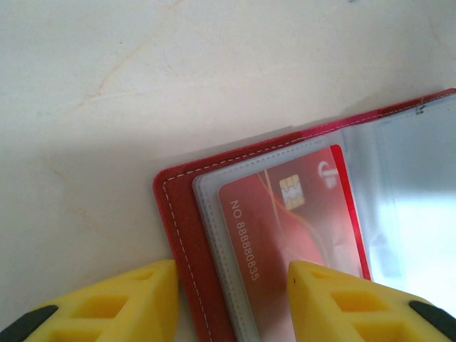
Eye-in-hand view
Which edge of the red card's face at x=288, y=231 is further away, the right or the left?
the right edge

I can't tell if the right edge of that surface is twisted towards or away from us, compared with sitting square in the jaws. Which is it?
away from us

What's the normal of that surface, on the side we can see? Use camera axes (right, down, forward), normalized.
x=0.42, y=-0.01, z=-0.91

